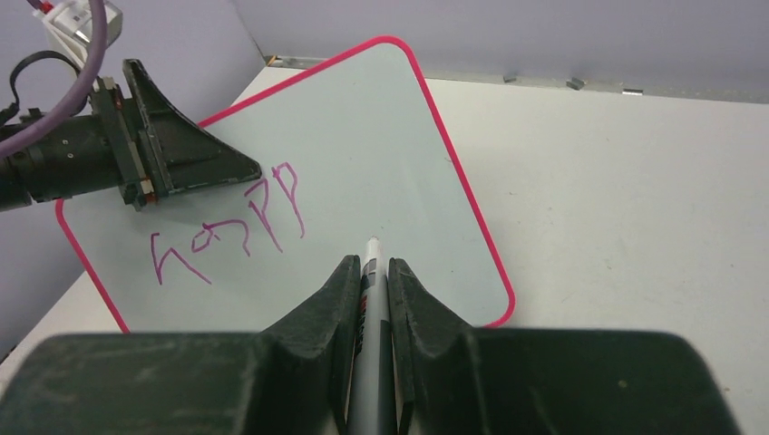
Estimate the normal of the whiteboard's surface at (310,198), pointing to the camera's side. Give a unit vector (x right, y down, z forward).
[-0.03, 0.14, -0.99]
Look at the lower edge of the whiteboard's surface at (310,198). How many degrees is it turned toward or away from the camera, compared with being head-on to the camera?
away from the camera by 5 degrees
